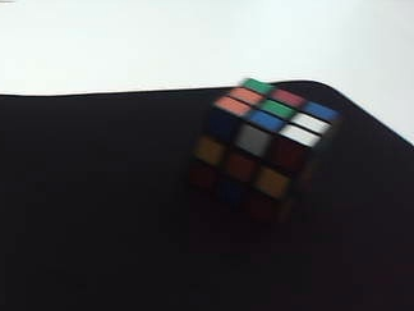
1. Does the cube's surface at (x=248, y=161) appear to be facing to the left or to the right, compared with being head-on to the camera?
to the left
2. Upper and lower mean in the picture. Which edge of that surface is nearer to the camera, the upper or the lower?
the upper edge
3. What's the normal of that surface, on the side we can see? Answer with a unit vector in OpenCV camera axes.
x=-0.42, y=0.37, z=-0.83
